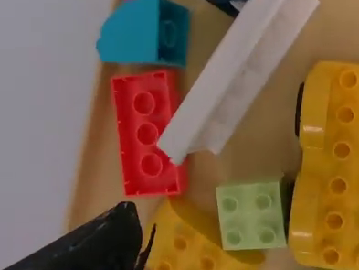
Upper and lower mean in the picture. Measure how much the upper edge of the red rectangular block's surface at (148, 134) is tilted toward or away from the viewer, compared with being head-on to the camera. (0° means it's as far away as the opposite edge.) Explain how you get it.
Normal (right, down, forward): x=-0.45, y=0.11, z=-0.89
Result: 7 deg toward
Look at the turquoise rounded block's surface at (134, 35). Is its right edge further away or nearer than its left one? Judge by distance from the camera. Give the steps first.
Normal (right, down, forward): x=-0.49, y=0.09, z=-0.87
Result: Nearer
